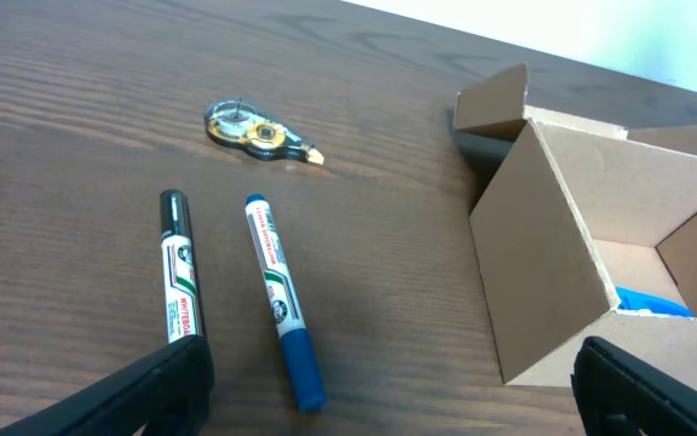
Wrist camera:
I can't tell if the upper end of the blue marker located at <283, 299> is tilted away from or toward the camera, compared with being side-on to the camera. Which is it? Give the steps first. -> Ends: upper <254, 194>; lower <314, 409>
Axis, lower to upper (right, down, forward): (-0.32, -0.77, 0.55)
Result: Away from the camera.
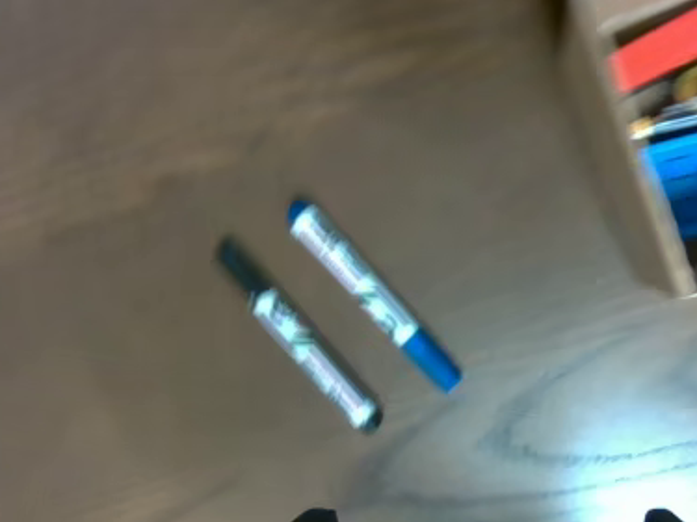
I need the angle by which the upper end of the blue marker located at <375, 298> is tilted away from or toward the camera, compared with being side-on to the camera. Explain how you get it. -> Ends: upper <289, 205>; lower <456, 385>
Axis, lower to upper (right, down, forward): (-0.66, -0.73, 0.18)
Result: 7° away from the camera.
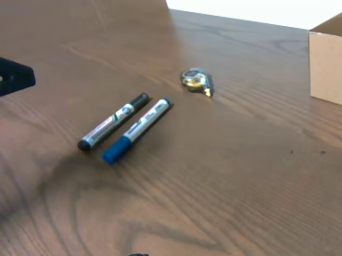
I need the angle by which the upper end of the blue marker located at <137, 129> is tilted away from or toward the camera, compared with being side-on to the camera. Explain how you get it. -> Ends: upper <167, 99>; lower <106, 161>
Axis, lower to upper (right, down, forward): (0.50, -0.60, 0.62)
Result: 35° away from the camera.
